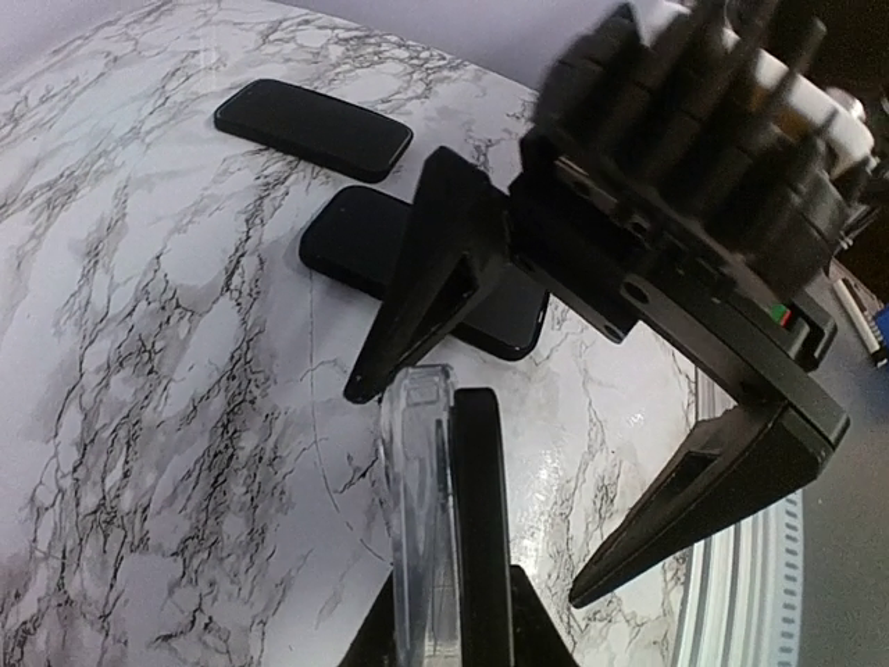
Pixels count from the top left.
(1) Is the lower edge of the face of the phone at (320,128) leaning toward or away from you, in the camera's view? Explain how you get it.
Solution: Normal (right, down, forward): (0.27, -0.49, -0.83)
Result: toward
